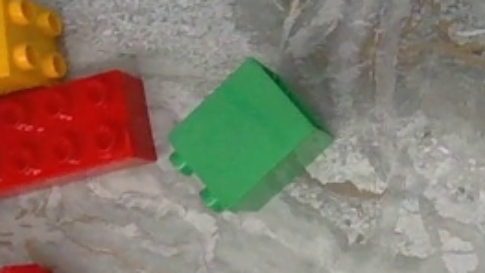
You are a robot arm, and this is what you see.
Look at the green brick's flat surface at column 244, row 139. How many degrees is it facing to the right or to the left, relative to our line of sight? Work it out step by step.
Normal (right, down, forward): (-0.31, -0.12, -0.94)
Result: 18° left
